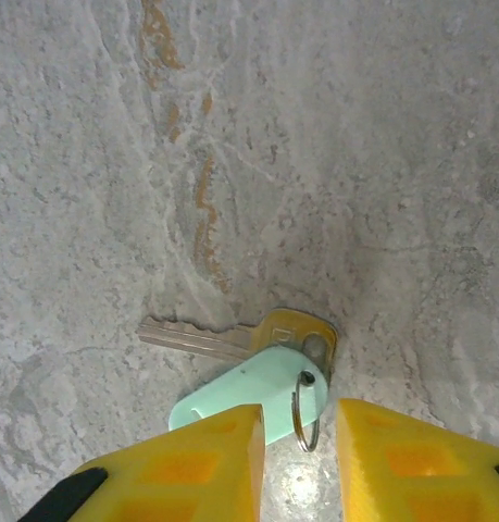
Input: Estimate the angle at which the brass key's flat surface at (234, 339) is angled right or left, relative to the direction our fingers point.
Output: 11 deg left
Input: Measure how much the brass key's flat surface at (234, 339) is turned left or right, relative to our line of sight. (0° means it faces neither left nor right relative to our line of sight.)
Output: 20 deg left
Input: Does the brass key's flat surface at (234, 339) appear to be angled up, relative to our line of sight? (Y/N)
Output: N
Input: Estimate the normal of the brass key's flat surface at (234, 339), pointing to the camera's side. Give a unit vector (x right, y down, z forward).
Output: [-0.29, 0.27, -0.92]
